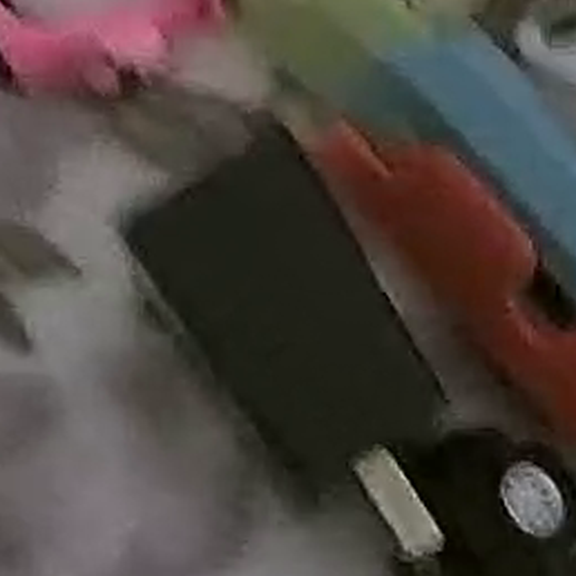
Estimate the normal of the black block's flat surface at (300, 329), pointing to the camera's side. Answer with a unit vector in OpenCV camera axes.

(-0.13, -0.34, -0.93)

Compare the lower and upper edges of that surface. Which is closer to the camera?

The lower edge

